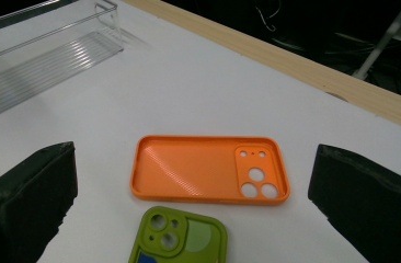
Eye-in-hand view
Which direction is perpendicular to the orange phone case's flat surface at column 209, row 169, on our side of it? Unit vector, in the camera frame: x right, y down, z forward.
[0.06, -0.63, -0.78]
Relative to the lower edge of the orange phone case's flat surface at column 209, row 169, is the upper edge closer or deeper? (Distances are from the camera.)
Deeper
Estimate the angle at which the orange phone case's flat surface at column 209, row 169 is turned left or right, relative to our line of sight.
6 degrees right
